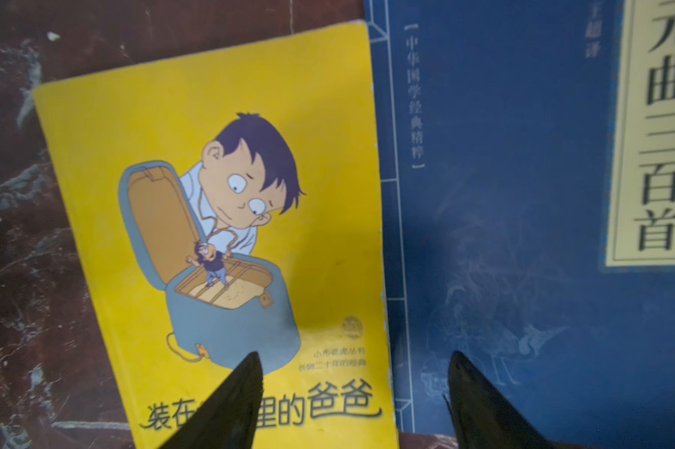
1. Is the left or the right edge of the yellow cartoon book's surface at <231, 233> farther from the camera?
the left edge
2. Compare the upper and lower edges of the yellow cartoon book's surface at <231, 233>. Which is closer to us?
the upper edge
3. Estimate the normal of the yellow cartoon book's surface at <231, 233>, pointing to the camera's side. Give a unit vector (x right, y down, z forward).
(-0.15, 0.19, -0.97)
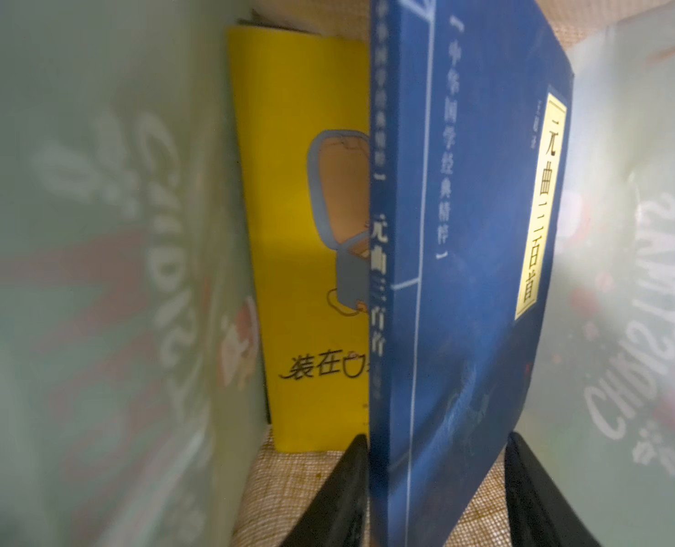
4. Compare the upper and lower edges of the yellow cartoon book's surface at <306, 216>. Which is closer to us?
the upper edge
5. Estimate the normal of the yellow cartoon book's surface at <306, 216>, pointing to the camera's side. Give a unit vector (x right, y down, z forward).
(-0.15, 0.32, -0.94)
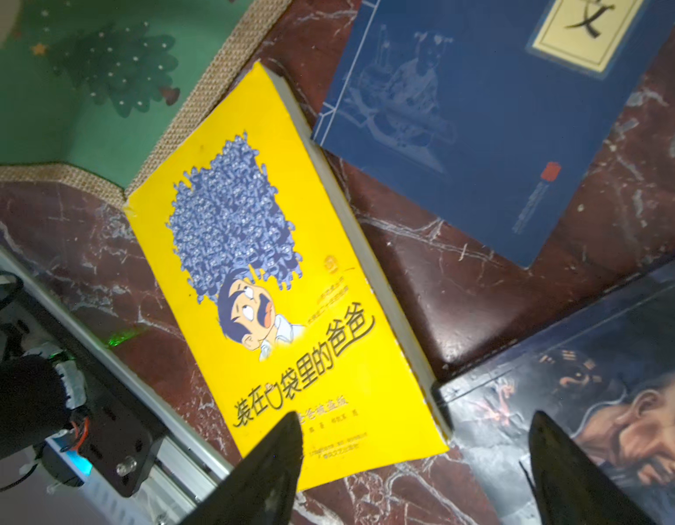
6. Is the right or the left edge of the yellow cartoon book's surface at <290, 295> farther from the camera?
the left edge
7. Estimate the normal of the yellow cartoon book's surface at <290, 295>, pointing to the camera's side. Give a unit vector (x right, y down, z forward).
(-0.53, 0.15, -0.84)
